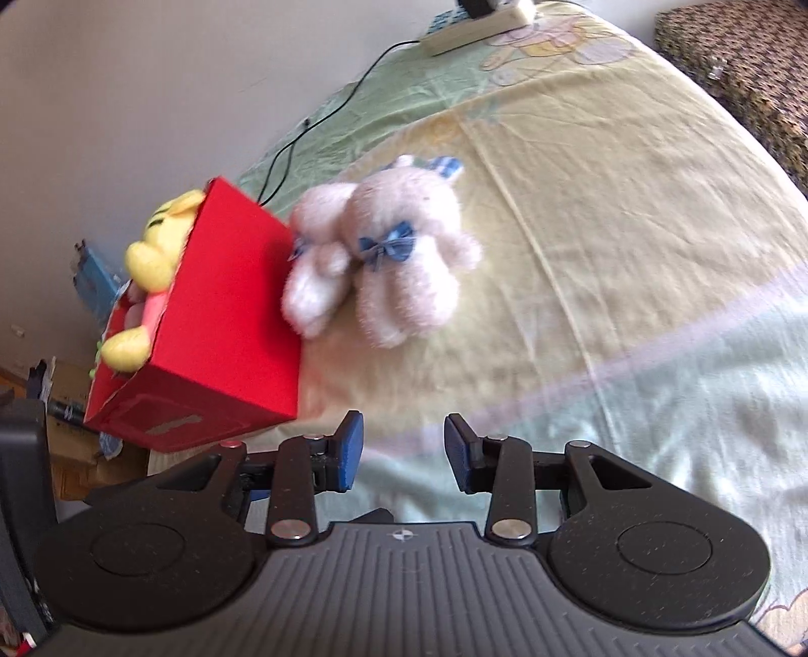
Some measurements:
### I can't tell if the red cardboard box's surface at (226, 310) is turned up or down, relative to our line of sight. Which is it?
Up.

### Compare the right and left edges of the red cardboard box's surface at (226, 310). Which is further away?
The right edge.

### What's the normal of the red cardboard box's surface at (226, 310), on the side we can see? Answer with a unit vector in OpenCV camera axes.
(0.83, -0.33, -0.45)

